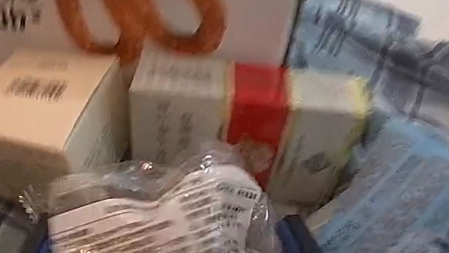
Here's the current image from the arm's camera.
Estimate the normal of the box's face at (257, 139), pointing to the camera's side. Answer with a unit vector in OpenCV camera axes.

x=-0.02, y=0.65, z=-0.76

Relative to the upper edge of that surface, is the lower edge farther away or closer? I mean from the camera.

Farther away

